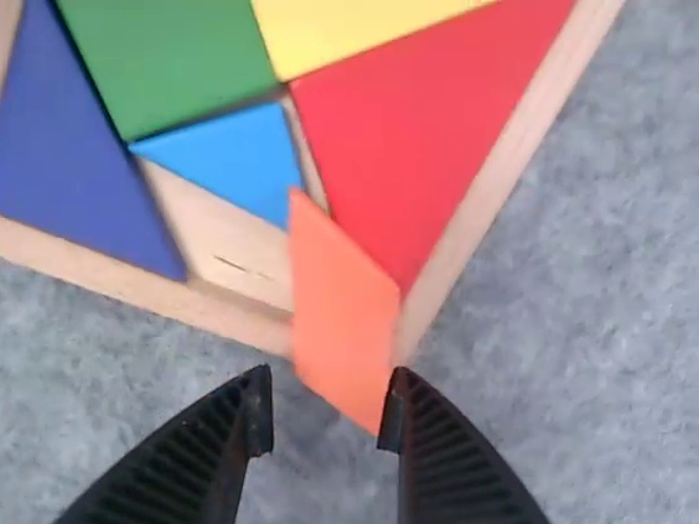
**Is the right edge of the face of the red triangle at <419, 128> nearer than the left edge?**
no

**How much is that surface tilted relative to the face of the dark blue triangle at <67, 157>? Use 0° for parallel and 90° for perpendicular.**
2 degrees

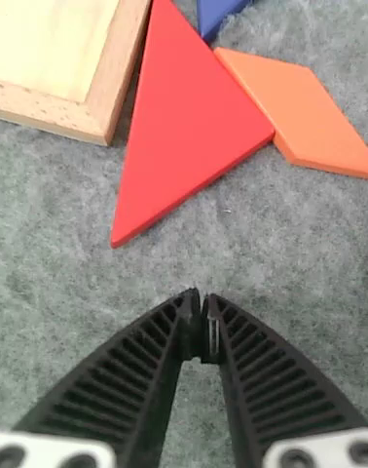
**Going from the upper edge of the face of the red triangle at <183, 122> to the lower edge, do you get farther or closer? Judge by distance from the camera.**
closer

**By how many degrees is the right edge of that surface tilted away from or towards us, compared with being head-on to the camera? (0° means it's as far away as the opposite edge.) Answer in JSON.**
{"direction": "away", "degrees": 6}

